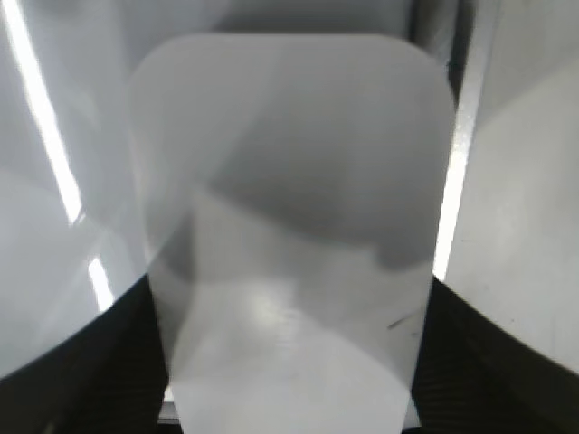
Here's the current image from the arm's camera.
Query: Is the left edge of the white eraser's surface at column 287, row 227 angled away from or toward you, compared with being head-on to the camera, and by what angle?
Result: 3° away from me
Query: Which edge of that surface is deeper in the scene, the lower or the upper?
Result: The lower edge
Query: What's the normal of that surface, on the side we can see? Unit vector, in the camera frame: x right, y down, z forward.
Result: (-0.04, 0.42, -0.91)
